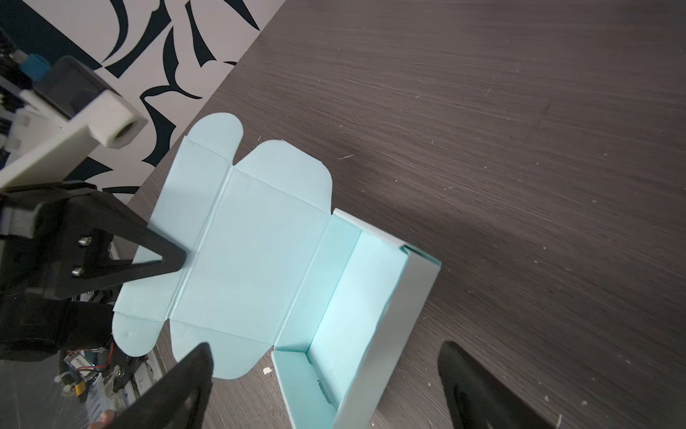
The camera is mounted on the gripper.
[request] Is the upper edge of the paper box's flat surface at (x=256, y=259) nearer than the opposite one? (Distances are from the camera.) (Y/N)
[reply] Y
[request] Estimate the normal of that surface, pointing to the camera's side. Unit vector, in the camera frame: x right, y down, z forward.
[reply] x=0.36, y=0.16, z=-0.92
